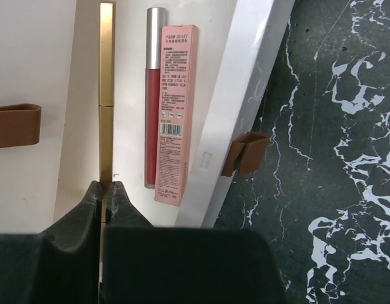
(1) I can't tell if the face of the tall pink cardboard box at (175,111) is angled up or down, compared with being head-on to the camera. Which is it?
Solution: Down
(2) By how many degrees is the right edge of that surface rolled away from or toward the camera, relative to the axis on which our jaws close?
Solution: Toward by 27°
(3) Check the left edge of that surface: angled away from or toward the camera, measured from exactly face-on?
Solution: Away
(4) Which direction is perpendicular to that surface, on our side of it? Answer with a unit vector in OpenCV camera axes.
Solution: x=-0.21, y=0.27, z=-0.94
